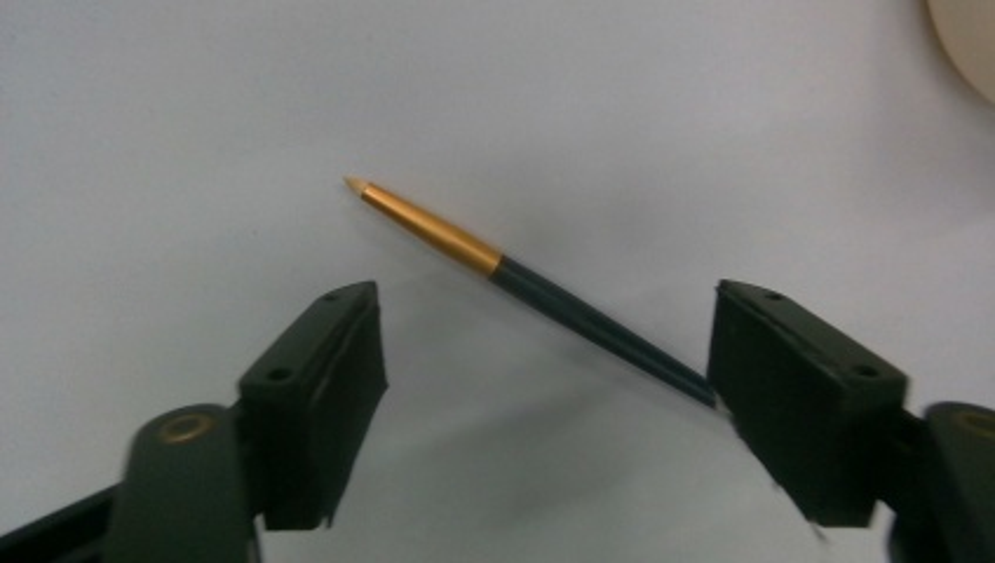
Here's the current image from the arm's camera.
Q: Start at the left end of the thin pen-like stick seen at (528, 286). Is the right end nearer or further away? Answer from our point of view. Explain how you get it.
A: Ends: right (718, 400); left (345, 177)
Axis, left to right (right, down, forward): (0.84, 0.49, 0.24)
Result: further away
